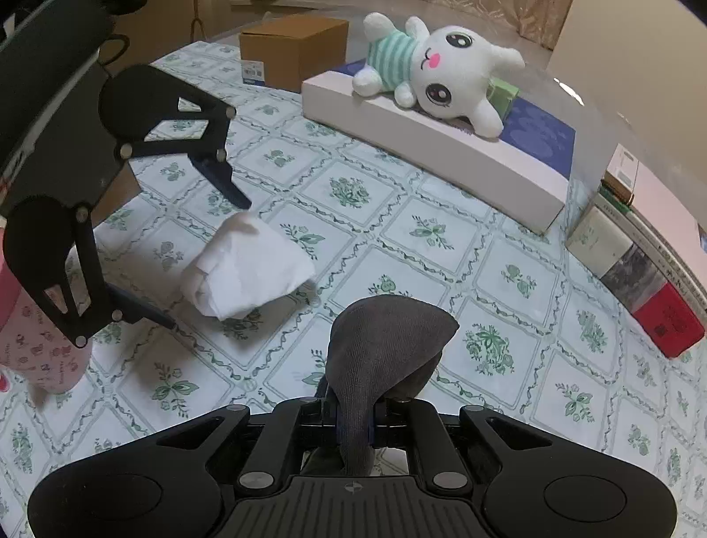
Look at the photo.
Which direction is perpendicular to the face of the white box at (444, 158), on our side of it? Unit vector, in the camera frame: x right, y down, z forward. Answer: [-0.54, 0.56, -0.63]
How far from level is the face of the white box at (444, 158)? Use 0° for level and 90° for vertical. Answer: 81°
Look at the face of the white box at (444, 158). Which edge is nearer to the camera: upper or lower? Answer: upper
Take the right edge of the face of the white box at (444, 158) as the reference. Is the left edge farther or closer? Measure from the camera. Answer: farther
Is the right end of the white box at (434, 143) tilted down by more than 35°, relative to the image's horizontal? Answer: nope
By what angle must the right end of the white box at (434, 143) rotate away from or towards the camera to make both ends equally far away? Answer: turn it away from the camera by 15°
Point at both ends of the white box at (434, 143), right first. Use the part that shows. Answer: (560, 213) and (298, 95)
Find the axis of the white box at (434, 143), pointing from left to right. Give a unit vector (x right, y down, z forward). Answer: [0.84, 0.48, -0.26]
